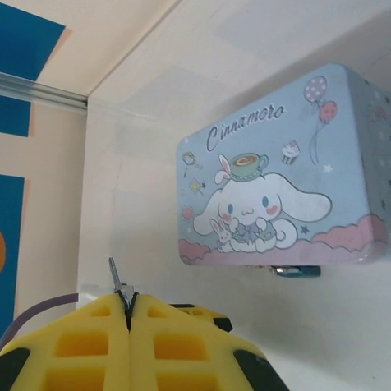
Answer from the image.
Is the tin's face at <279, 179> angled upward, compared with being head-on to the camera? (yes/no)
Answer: Yes
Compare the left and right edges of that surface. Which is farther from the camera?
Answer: Left
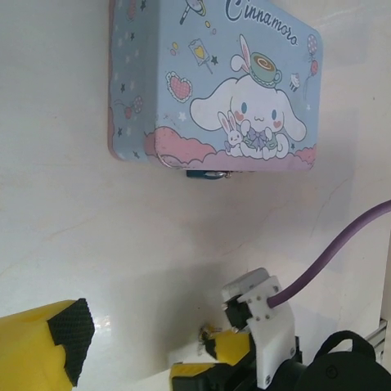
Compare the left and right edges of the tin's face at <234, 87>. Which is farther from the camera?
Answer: Right
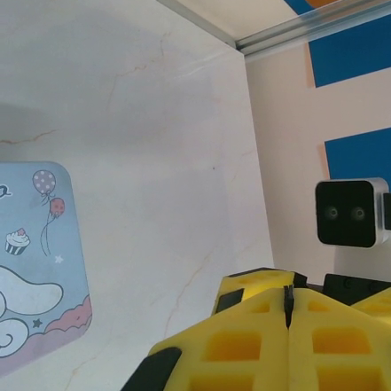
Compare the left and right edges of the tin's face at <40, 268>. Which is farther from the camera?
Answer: Right
